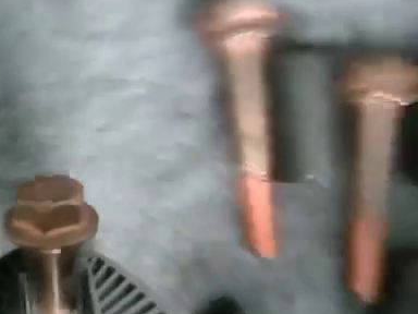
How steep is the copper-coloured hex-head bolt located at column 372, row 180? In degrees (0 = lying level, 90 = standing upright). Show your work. Ends: upper column 382, row 56; lower column 362, row 301
Axis, lower to upper (right, down, forward): (-0.05, -0.95, -0.32)
Up: (0.28, 0.27, -0.92)
Result: 1 degree
